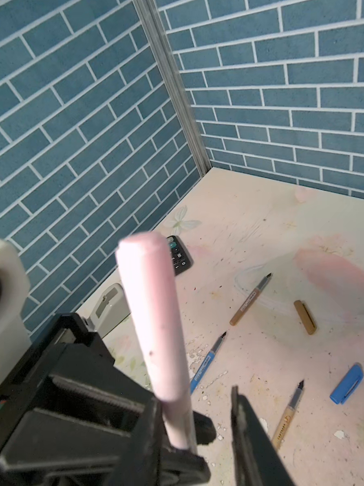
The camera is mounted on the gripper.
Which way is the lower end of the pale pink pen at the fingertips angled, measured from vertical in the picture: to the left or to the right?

Right.

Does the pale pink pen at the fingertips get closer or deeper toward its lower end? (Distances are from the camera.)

Deeper.

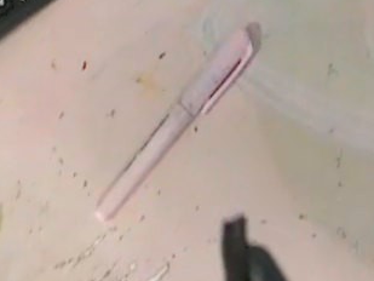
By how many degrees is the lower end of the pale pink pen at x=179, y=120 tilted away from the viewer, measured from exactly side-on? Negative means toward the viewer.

0

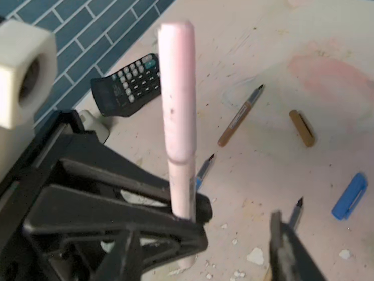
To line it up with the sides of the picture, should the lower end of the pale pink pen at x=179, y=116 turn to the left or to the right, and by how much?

Turn it 2° left.

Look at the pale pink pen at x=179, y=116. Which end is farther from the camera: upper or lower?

Lower.

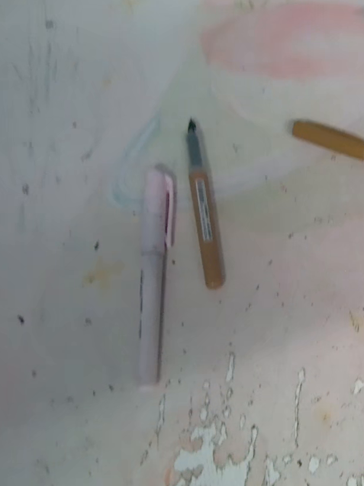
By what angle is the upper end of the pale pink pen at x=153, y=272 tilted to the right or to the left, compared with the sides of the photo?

4° right.

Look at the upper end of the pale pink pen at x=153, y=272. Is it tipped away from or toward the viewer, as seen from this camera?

Away.

